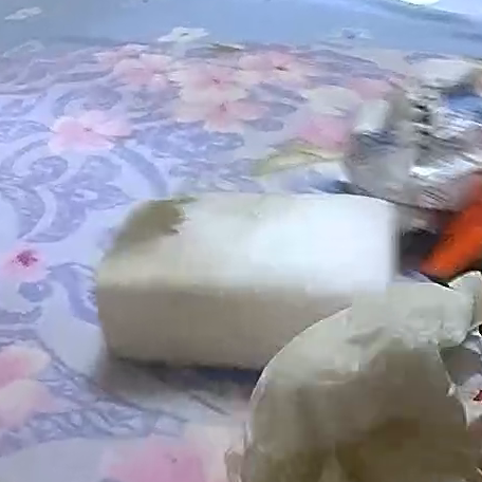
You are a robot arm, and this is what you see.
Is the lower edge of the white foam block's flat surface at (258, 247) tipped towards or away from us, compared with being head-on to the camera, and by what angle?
Towards us by 51 degrees.
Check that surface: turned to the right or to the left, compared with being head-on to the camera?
To the left.
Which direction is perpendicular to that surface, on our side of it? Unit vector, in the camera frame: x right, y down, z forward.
[-0.12, -0.78, -0.62]
